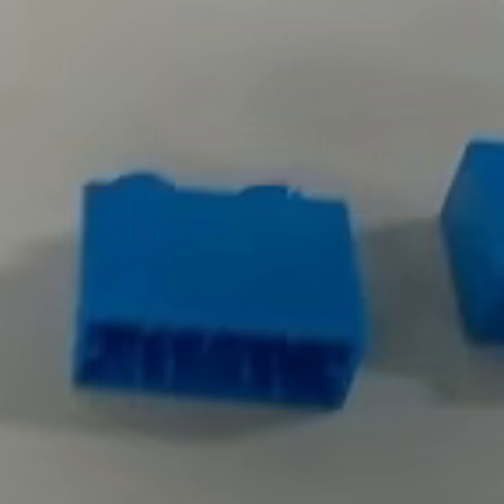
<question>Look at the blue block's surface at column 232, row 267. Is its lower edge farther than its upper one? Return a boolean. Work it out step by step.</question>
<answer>Normal (right, down, forward): [0.13, -0.58, -0.80]
Result: False</answer>
